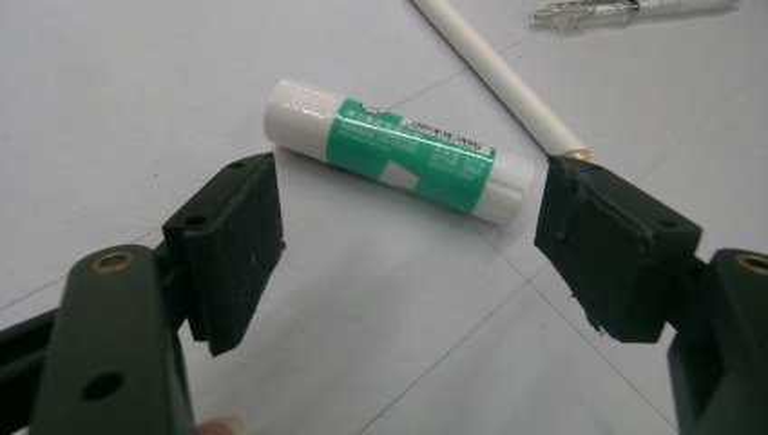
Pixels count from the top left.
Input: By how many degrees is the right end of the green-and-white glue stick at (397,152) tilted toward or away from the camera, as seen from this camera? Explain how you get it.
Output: Ends: right (525,197); left (266,105)
Axis, left to right (right, down, forward): (0.93, 0.35, -0.12)
Result: toward by 9°
